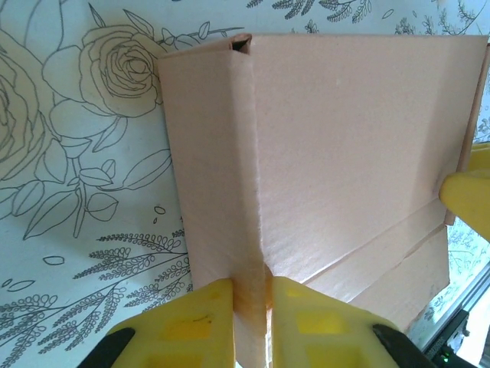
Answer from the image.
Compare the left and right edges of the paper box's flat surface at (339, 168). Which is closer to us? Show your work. Normal (right, down, forward): [0.60, 0.26, -0.76]
Result: left
